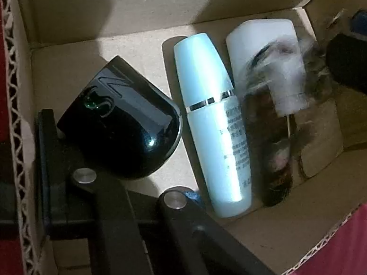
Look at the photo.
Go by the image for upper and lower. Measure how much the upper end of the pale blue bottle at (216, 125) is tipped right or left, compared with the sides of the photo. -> left by 14 deg
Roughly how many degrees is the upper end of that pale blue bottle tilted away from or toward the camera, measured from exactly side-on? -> toward by 4 deg
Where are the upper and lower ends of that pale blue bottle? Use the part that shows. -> (188, 37) and (234, 215)
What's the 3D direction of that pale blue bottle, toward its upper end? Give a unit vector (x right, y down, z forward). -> x=-0.28, y=-0.96, z=-0.06
